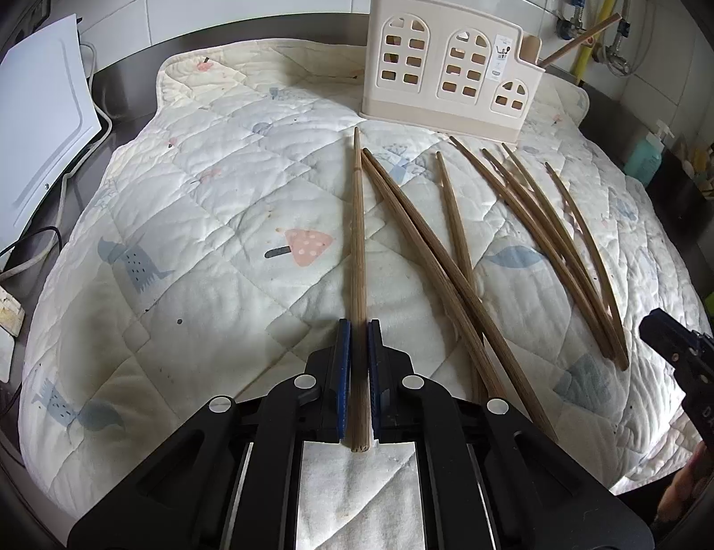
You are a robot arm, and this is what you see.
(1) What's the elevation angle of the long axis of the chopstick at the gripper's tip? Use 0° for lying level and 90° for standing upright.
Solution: 0°
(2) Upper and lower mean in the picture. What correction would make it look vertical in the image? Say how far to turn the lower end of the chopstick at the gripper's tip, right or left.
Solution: 0°
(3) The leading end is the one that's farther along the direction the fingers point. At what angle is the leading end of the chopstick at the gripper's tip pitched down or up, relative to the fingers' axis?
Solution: 38° up
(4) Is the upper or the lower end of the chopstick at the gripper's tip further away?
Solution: Upper
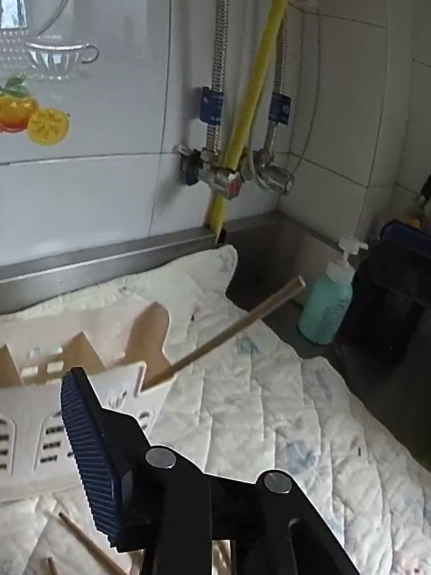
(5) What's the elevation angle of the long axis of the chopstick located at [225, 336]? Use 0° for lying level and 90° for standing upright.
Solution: 58°
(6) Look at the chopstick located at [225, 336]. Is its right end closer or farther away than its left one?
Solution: Closer
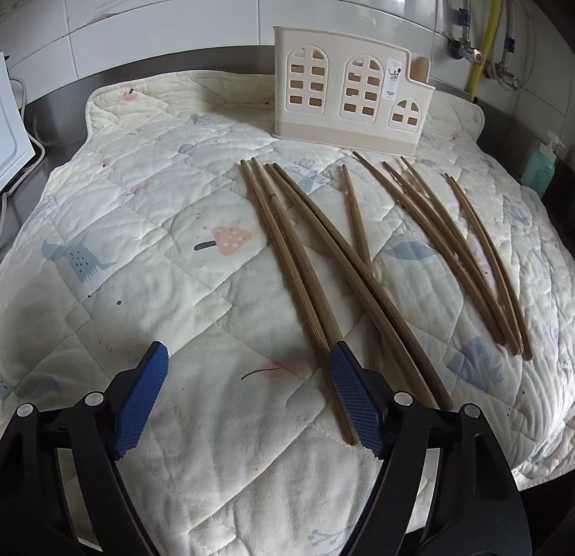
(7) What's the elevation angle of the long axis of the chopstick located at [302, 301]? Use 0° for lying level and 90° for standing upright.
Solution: 2°
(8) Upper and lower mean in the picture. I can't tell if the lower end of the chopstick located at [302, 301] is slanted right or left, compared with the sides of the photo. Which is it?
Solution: Right
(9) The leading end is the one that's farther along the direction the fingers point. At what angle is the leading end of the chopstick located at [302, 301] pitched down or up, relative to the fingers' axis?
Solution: 39° up
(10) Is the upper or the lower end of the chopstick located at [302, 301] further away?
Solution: Upper
